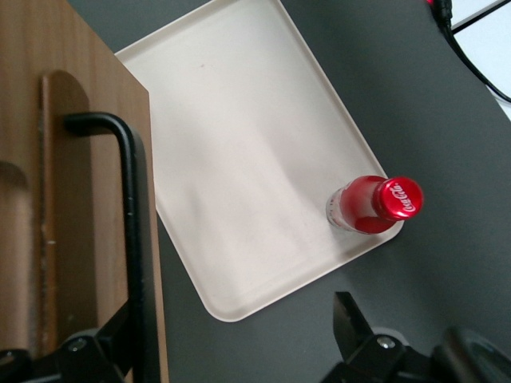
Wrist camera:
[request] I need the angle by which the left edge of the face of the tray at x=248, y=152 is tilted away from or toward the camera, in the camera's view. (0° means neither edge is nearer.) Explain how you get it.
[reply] Normal (right, down, forward): x=-0.08, y=-0.09, z=-0.99
Result: Away by 6 degrees.
